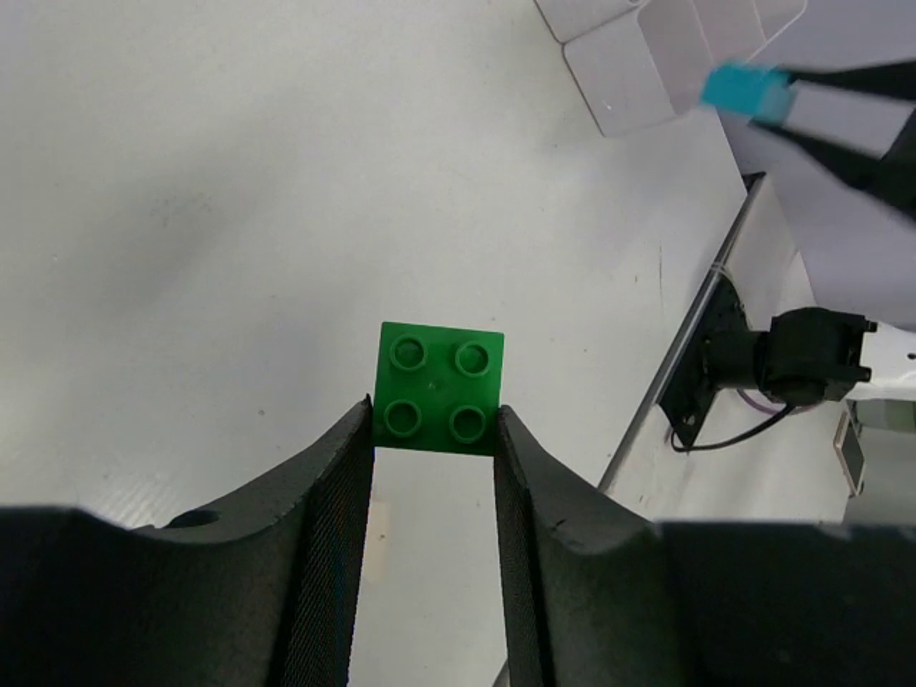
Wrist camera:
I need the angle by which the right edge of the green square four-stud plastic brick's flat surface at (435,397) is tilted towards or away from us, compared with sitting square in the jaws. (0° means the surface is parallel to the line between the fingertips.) away from us by 1°
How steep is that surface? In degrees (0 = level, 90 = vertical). 39°
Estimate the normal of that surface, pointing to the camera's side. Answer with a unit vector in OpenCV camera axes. [0.02, -0.05, -1.00]
